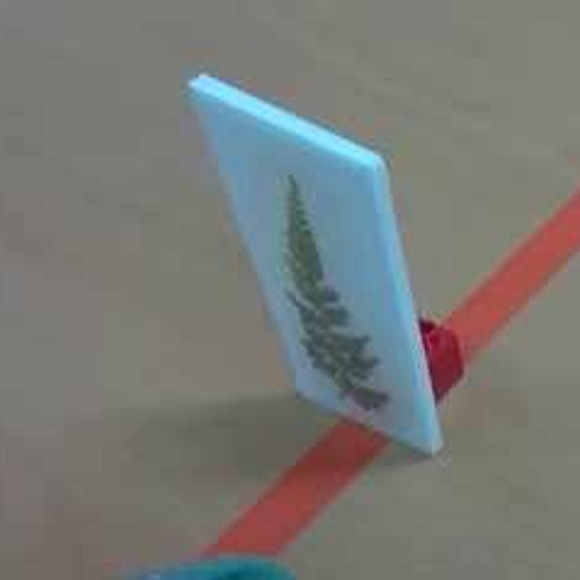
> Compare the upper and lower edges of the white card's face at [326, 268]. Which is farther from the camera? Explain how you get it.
Normal (right, down, forward): x=-0.65, y=0.59, z=-0.49
Result: the lower edge
